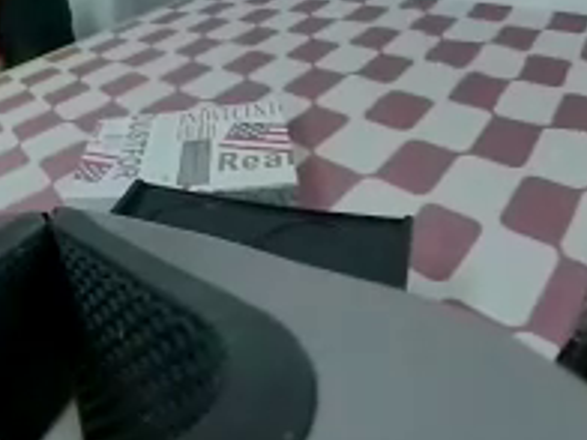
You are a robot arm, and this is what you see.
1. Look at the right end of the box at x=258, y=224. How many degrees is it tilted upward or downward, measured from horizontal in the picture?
down by 13 degrees
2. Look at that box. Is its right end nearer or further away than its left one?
nearer
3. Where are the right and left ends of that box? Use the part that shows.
x=411, y=253 and x=118, y=187
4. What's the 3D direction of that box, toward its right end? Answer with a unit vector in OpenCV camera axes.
[0.95, 0.19, -0.23]
